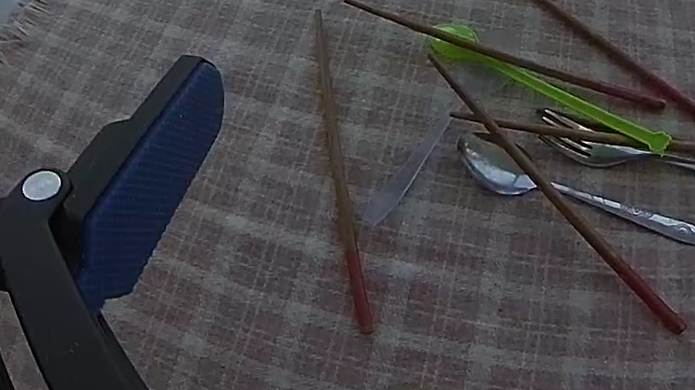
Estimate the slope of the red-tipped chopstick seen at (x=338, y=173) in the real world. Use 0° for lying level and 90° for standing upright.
0°
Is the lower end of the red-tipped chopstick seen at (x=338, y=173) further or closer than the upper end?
closer
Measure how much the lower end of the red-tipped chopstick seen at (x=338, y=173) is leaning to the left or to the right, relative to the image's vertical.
right by 9°
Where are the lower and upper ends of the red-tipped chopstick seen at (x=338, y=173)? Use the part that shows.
(x=367, y=333) and (x=317, y=9)
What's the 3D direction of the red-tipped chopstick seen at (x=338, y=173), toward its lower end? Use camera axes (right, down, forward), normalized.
x=0.13, y=0.92, z=-0.37
